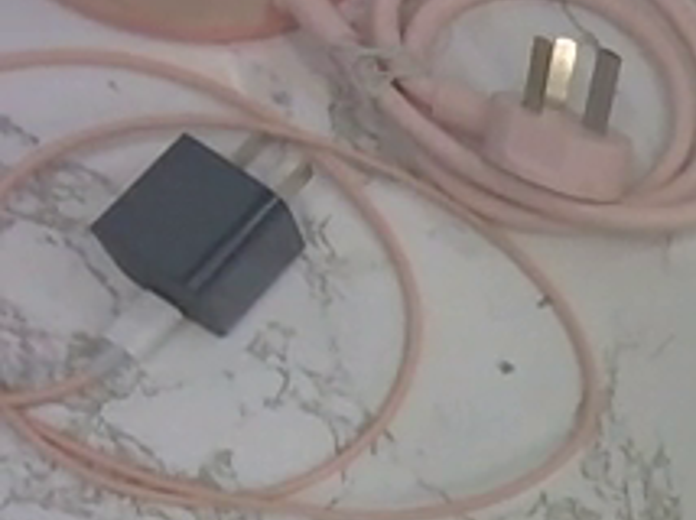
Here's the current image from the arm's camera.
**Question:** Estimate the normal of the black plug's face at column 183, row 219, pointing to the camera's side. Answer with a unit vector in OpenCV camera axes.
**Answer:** x=-0.15, y=-0.43, z=-0.89

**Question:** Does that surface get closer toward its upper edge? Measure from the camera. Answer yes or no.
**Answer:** No.

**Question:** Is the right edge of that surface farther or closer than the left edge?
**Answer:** Closer.

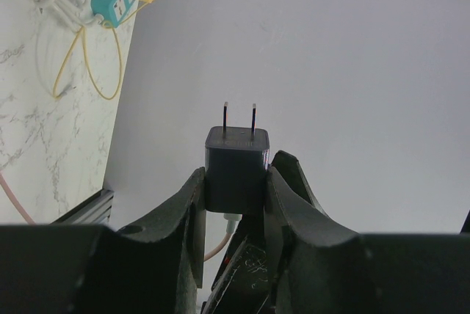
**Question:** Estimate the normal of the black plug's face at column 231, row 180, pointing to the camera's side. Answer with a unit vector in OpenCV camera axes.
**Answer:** x=0.00, y=0.39, z=-0.92

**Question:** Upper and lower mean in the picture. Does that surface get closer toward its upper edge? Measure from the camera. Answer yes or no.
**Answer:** Yes.

